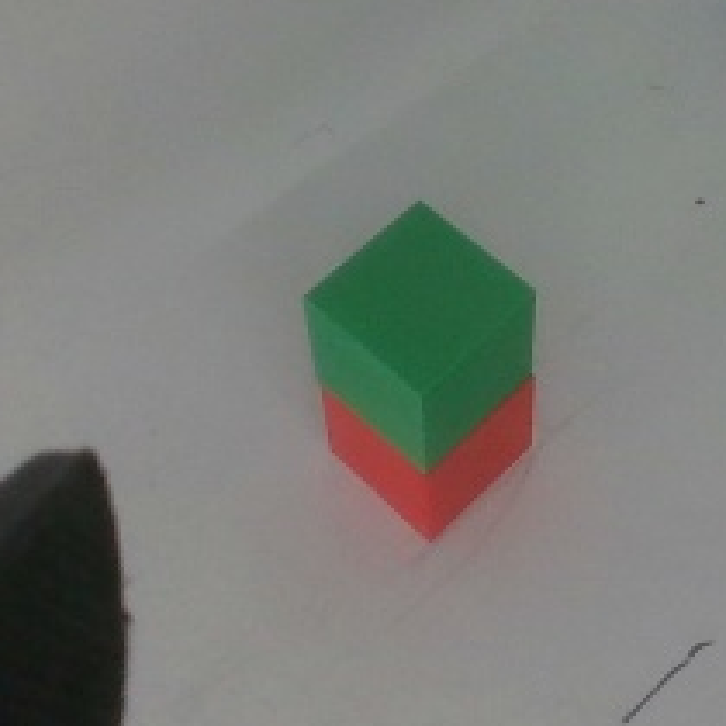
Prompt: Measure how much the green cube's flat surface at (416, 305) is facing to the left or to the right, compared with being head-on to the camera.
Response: 1° left

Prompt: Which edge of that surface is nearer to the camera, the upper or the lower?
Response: lower

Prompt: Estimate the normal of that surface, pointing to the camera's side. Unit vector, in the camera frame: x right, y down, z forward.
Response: [-0.04, -0.39, -0.92]

